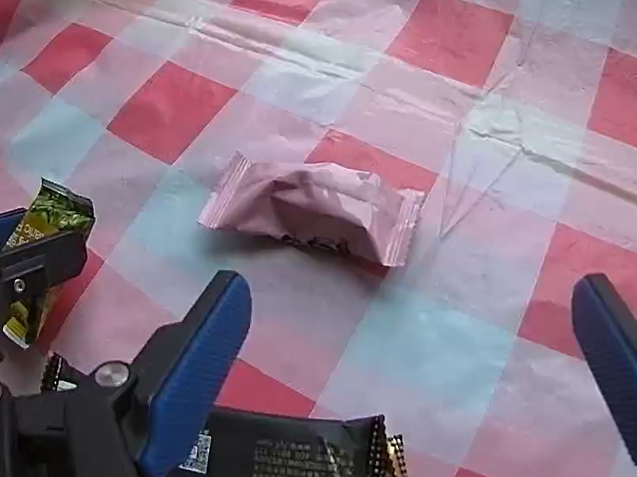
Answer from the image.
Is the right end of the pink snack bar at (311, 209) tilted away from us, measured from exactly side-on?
no
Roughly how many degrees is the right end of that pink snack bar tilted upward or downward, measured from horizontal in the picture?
down by 11°
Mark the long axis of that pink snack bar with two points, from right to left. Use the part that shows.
(419, 229) and (204, 187)
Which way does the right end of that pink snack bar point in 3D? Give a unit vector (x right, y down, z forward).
(0.94, 0.19, -0.29)
